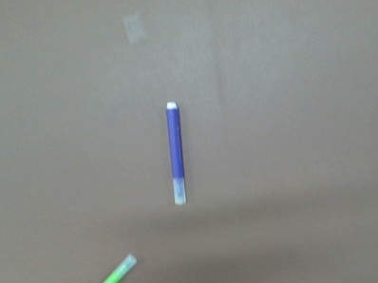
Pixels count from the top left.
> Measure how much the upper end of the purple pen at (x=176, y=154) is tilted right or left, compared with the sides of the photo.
Left by 5 degrees.
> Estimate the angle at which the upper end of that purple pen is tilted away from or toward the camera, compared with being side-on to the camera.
Toward by 7 degrees.
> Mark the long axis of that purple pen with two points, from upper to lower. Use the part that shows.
(x=171, y=101) and (x=180, y=204)
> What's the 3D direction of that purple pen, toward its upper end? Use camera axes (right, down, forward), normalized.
x=-0.07, y=-0.99, z=-0.09
